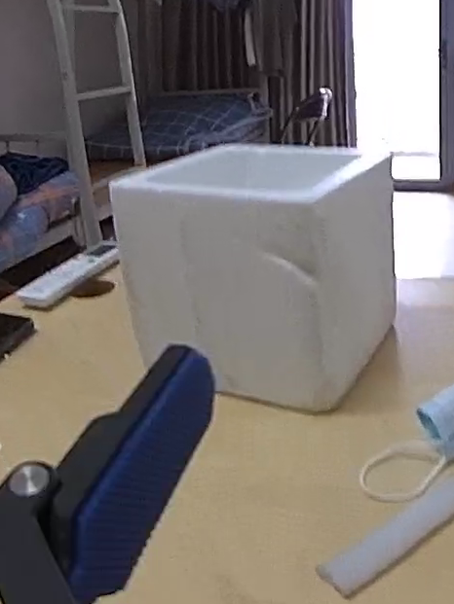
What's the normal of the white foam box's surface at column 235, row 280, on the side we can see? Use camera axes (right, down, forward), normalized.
(-0.52, 0.40, -0.76)
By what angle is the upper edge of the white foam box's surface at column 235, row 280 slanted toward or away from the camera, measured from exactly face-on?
25 degrees toward the camera
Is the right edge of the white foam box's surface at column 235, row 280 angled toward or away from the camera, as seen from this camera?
toward the camera
